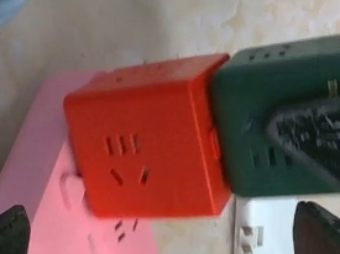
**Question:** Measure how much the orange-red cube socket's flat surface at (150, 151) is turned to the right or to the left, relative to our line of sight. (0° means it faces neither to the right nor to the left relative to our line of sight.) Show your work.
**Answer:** Normal (right, down, forward): x=-0.38, y=0.25, z=-0.89
Result: left by 25 degrees

